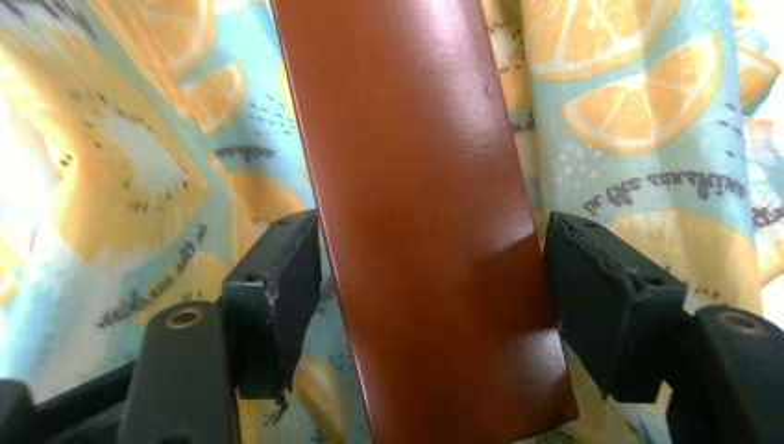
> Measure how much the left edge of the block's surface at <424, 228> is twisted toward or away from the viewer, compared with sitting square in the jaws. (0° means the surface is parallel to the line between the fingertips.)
Toward the viewer by 2 degrees
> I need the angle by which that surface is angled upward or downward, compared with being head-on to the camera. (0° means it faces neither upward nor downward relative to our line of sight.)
0 degrees
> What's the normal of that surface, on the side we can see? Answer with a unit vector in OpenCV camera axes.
[0.05, -0.01, -1.00]
